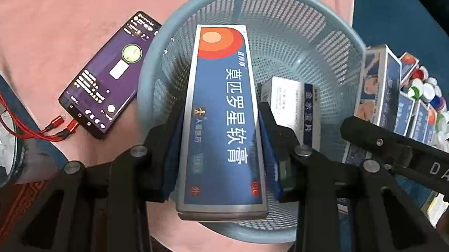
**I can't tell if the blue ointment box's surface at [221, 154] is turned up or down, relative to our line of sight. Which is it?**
up

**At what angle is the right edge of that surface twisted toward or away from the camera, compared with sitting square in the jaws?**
0 deg

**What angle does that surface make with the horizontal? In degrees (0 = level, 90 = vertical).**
24 deg

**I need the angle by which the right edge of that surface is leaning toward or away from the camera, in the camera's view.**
0 deg

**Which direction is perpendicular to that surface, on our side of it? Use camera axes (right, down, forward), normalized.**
x=0.01, y=-0.52, z=-0.85

